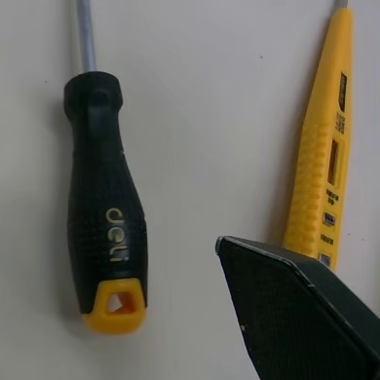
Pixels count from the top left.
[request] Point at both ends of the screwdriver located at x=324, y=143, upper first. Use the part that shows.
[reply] x=345, y=0 and x=307, y=266
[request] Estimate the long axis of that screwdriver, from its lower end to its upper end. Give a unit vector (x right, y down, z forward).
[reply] (0.19, -0.89, 0.41)
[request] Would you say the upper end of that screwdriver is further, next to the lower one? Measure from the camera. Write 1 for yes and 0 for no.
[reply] 1
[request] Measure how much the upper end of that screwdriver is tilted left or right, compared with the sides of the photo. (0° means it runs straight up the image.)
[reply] Right by 8 degrees.
